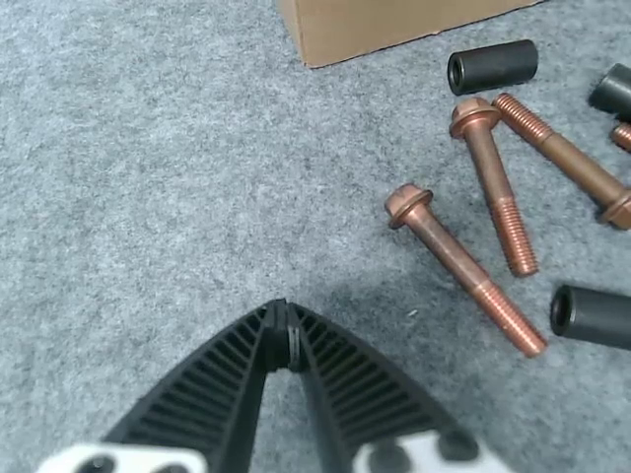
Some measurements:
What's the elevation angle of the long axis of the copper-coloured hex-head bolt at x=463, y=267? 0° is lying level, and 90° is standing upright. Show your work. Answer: Ends: lower x=541, y=352; upper x=394, y=192
Axis, upper to lower (right, down, forward): (0.60, 0.74, -0.30)
Up: (-0.06, -0.42, -0.91)
Result: 5°
